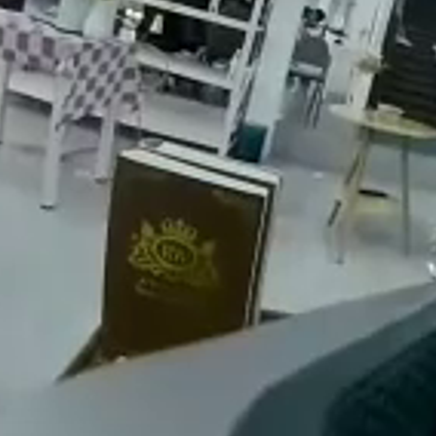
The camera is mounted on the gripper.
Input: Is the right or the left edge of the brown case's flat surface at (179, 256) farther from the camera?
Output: Left
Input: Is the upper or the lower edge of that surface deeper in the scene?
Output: Lower
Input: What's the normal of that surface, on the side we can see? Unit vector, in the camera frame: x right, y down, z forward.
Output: x=-0.31, y=0.32, z=-0.89
